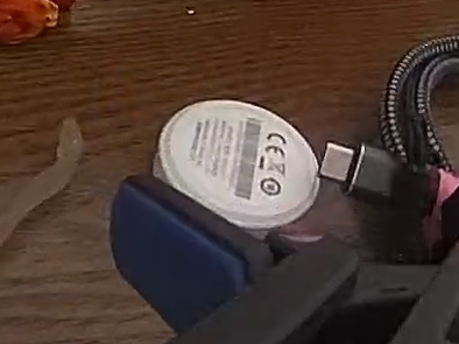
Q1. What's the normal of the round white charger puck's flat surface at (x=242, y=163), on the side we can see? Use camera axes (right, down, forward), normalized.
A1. [0.30, -0.66, -0.69]

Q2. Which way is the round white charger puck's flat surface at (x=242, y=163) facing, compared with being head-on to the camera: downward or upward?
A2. Upward

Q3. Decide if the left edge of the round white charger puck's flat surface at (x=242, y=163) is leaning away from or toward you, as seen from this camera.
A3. Toward me

